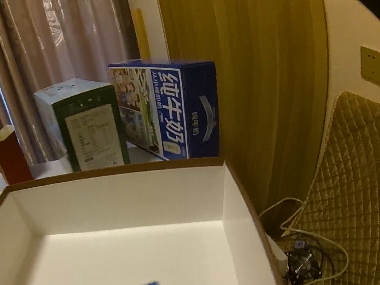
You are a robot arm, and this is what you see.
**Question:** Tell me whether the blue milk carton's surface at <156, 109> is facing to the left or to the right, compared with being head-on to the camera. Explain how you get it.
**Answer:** Normal (right, down, forward): [-0.74, 0.30, -0.61]
Result: left

